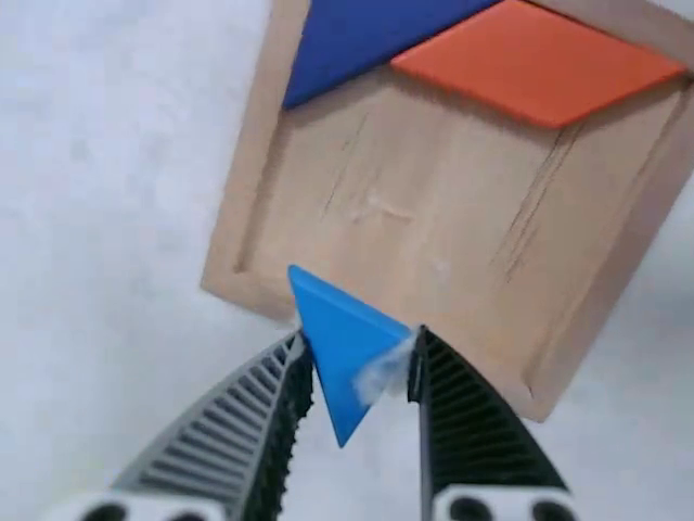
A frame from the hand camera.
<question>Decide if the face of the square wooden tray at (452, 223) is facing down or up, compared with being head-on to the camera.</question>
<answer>Down.</answer>
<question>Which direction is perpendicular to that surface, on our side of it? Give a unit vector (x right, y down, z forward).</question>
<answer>[-0.02, 0.38, -0.92]</answer>
